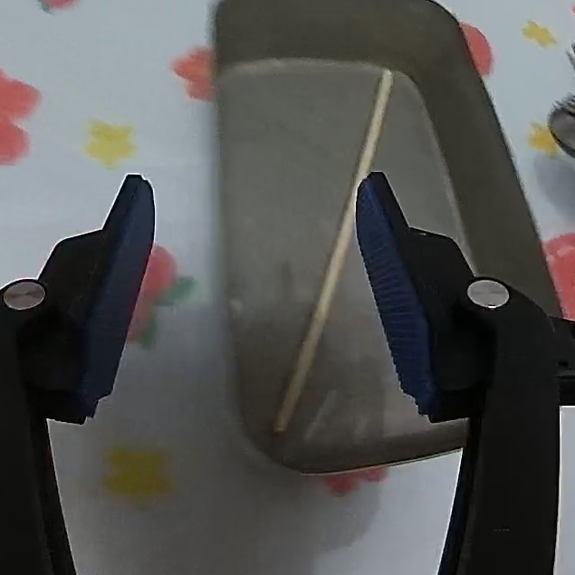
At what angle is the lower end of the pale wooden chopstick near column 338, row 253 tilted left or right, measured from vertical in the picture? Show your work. Ends: lower column 278, row 433; upper column 388, row 68
Result: 17° left
